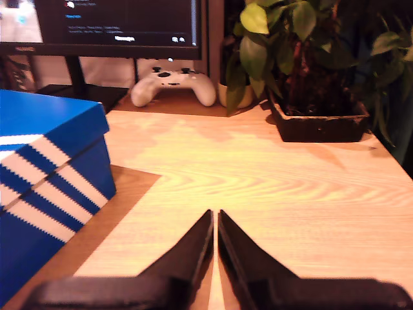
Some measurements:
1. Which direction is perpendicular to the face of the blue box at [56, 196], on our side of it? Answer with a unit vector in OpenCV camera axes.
[0.94, 0.22, -0.28]
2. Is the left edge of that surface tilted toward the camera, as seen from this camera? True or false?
true
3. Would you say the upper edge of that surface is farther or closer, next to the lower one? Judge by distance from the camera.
closer
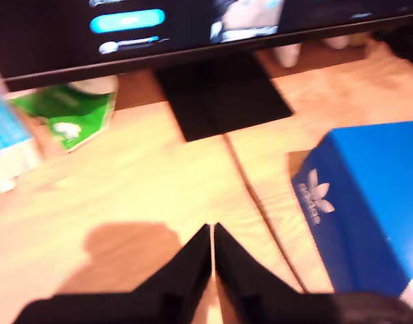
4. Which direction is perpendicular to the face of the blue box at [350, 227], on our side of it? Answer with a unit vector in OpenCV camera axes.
[-0.97, 0.09, -0.21]
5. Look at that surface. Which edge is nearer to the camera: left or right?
the right edge
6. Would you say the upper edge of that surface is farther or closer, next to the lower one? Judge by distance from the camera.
closer
